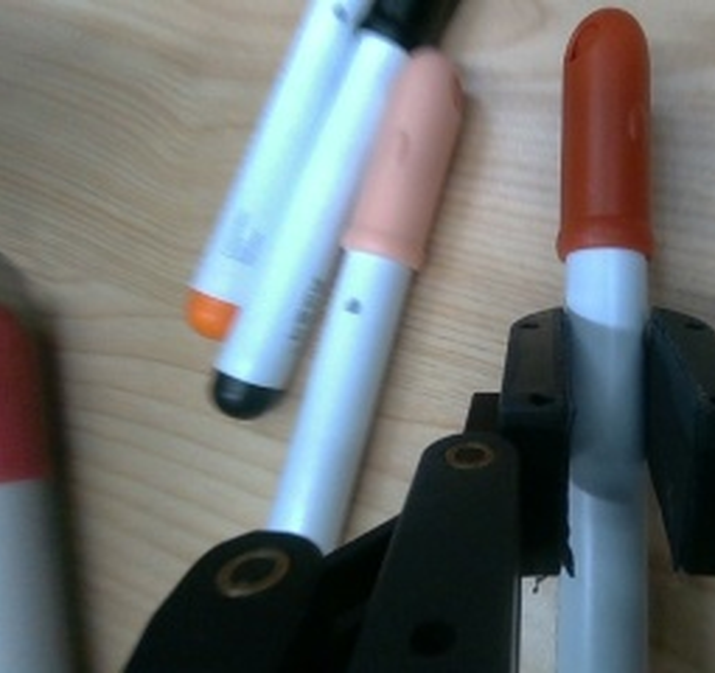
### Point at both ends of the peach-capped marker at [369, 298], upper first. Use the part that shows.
[439, 53] and [301, 546]

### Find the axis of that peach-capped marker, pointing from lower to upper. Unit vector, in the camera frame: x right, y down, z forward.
[0.26, -0.96, -0.06]

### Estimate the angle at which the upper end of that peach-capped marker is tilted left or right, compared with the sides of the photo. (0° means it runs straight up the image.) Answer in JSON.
{"direction": "right", "degrees": 16}

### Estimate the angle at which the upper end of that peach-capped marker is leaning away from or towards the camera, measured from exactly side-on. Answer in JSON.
{"direction": "none", "degrees": 0}

